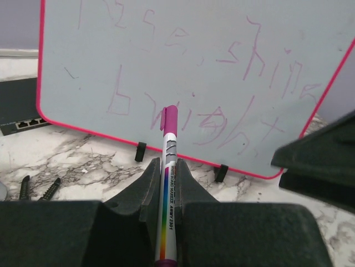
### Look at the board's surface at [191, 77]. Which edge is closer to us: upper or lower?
the upper edge

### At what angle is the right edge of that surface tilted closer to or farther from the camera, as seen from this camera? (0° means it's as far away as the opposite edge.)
farther from the camera by 3°

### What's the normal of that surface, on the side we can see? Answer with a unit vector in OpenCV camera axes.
x=0.00, y=0.39, z=-0.92

